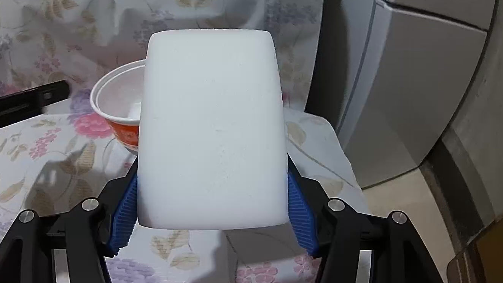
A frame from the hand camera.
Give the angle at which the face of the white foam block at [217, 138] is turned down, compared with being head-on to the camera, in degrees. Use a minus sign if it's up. -11
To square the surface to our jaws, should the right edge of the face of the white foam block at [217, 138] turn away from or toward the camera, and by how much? Turn it 1° toward the camera
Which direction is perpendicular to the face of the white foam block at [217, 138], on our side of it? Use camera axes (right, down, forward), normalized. [0.18, -0.17, -0.97]
